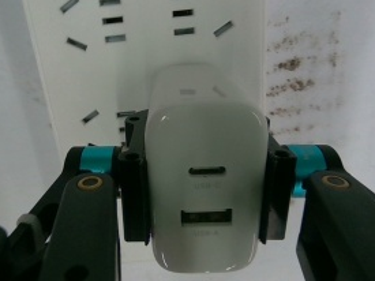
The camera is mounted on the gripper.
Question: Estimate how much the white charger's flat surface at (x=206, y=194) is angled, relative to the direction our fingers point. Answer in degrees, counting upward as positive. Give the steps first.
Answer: Normal (right, down, forward): x=0.09, y=0.42, z=-0.90
Fingers: x=-0.08, y=-0.38, z=0.92
Result: -2

